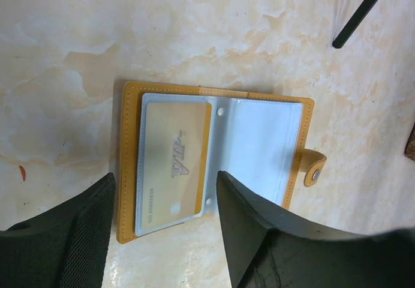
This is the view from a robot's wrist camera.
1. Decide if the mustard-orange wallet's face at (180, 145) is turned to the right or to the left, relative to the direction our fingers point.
Right
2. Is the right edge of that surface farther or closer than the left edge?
Farther
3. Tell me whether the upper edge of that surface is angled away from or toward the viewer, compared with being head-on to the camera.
Toward
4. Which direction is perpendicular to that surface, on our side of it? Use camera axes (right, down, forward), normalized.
(0.61, 0.23, -0.76)
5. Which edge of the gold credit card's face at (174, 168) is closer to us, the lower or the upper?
Upper
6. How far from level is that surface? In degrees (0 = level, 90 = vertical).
2 degrees
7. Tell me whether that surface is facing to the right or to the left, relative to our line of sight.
Right
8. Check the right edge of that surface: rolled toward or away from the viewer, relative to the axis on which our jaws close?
Away
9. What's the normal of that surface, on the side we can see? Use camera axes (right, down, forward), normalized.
(0.65, 0.22, -0.73)
